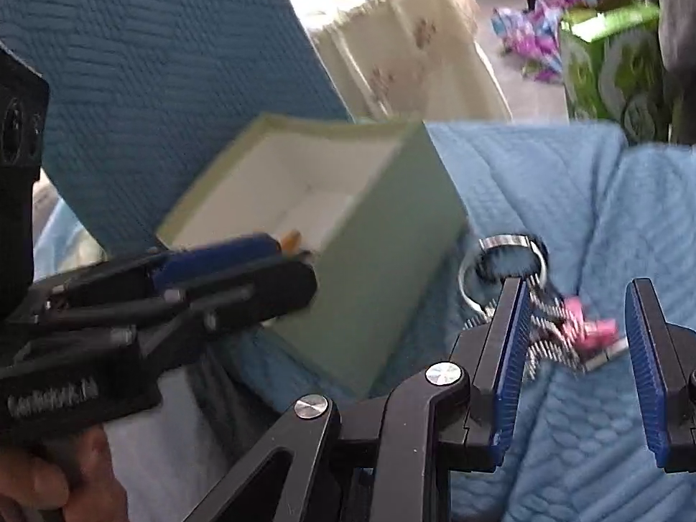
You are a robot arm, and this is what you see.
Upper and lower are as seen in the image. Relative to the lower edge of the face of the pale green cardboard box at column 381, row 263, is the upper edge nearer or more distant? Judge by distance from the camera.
nearer

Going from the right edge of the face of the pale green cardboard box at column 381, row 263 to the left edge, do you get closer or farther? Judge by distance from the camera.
closer

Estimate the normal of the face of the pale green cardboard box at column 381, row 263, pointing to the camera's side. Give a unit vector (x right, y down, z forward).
x=0.67, y=0.22, z=-0.71

